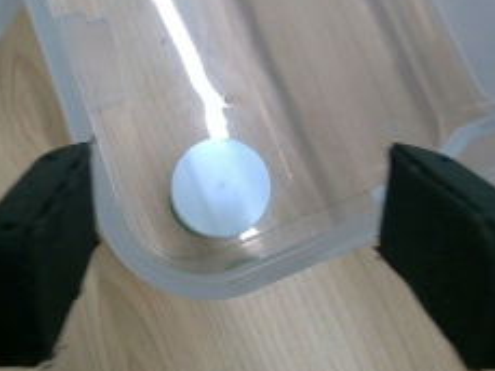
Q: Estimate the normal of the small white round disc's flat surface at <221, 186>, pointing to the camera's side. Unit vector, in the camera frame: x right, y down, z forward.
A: (0.13, -0.06, -0.99)
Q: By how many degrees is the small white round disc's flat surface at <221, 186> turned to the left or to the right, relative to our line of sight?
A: right by 4 deg
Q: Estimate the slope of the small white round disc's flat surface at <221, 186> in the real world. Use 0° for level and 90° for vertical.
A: 5 deg
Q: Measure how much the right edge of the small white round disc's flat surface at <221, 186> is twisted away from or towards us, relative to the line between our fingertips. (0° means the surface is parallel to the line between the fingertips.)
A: away by 1 deg
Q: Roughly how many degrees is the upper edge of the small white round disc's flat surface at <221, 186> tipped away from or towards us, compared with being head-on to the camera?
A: away by 3 deg
